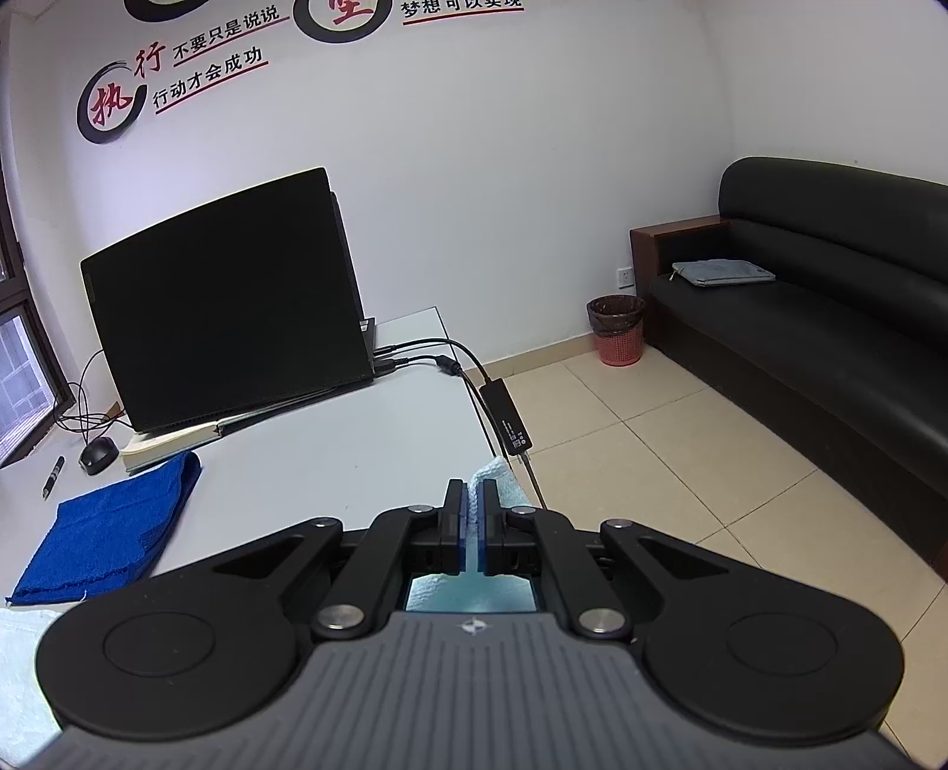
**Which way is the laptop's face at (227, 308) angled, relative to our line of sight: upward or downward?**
down

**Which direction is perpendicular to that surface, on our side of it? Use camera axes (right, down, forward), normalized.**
x=0.20, y=0.37, z=-0.91

